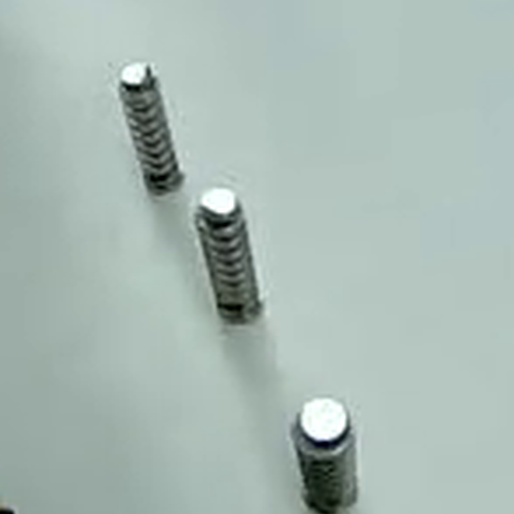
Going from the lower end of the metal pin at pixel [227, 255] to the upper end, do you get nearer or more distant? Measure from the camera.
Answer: nearer
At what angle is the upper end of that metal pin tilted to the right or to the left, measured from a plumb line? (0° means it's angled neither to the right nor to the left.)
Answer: 0 degrees
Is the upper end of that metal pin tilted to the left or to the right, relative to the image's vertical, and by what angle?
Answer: 13 degrees left
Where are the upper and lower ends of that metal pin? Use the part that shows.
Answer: [212, 189] and [242, 320]
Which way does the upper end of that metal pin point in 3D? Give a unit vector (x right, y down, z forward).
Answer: x=-0.11, y=-0.61, z=-0.79
